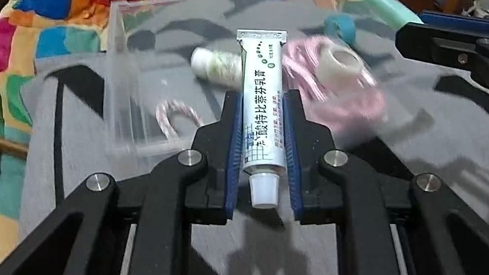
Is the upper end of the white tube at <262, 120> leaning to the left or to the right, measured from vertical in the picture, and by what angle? Left by 1°
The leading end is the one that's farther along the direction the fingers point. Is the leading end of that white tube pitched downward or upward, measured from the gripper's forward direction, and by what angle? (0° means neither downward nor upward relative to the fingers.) Up by 30°
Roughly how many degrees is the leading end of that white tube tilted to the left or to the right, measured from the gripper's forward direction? Left by 1°
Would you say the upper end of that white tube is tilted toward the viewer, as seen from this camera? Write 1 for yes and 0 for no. 0
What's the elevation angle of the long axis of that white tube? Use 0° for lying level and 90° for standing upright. 13°
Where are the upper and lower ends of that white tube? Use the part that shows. <261, 30> and <264, 209>
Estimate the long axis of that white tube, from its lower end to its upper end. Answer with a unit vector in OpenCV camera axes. x=0.02, y=-0.92, z=0.40
